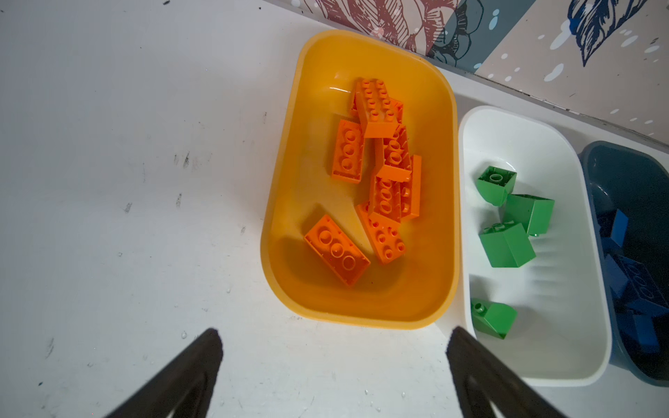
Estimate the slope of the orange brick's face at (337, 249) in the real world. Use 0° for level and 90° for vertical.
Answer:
2 deg
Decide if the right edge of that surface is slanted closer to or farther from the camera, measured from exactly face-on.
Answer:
Farther
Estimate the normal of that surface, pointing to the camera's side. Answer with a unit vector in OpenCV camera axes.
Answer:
(0.20, -0.24, -0.95)
